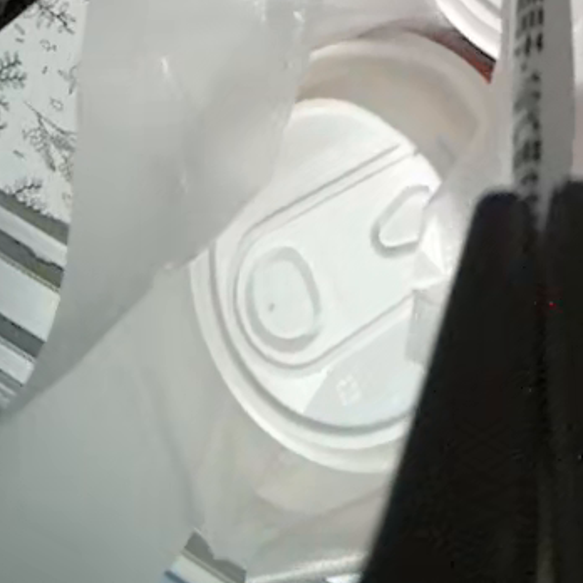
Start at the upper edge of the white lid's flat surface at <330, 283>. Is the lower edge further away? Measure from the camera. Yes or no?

Yes

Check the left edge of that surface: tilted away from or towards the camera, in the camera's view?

Away

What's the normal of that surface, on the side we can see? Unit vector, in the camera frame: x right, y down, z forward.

(-0.35, 0.44, -0.82)

